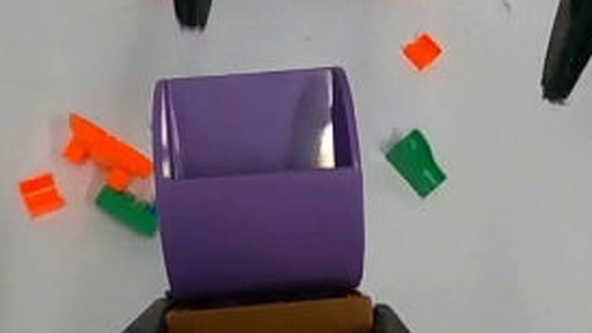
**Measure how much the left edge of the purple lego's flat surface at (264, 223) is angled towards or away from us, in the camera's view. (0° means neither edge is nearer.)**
3° towards us.

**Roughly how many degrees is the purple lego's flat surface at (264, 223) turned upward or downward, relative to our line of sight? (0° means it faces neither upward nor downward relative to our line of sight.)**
22° downward.

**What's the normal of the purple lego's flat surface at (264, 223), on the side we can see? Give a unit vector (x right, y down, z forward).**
x=0.08, y=0.31, z=-0.95

